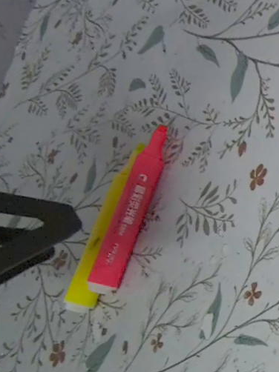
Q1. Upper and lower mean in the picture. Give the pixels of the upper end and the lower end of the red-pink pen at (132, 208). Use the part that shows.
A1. (163, 125) and (100, 293)

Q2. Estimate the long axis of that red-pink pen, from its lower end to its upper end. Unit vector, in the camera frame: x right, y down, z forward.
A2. x=0.33, y=-0.93, z=0.15

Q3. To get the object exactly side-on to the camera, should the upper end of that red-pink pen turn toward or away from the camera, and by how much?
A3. turn it 7° toward the camera

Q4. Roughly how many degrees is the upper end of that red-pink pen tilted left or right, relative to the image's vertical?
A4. 21° right

